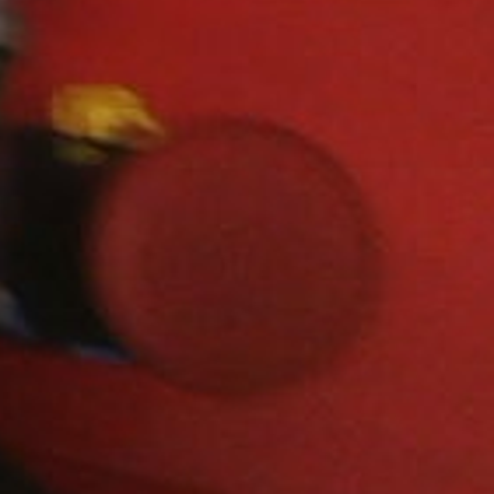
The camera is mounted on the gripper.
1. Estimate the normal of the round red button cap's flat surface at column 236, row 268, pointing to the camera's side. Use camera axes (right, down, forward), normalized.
(0.44, 0.03, -0.90)
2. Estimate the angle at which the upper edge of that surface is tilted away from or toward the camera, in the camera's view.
toward by 3 degrees
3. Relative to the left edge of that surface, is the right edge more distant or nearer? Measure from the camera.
more distant
